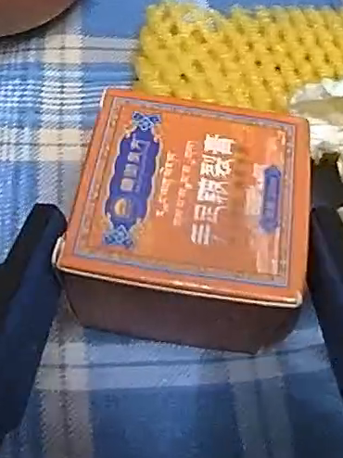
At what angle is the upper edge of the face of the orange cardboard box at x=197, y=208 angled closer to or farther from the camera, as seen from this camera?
24° farther.
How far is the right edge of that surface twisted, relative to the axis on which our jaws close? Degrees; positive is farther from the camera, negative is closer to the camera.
3
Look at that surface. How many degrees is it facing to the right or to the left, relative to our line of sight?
5° right.
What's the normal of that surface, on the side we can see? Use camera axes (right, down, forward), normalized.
(0.04, -0.38, -0.92)
